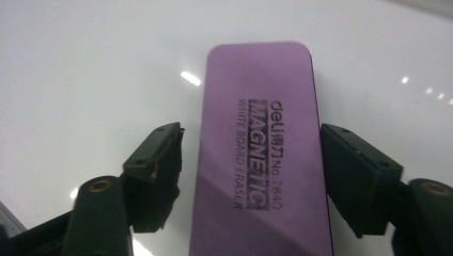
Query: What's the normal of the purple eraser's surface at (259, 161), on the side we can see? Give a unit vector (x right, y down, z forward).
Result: (-0.10, -0.33, -0.94)
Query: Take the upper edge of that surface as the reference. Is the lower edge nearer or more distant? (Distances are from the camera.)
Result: Nearer
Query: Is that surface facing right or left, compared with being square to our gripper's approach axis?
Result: Left
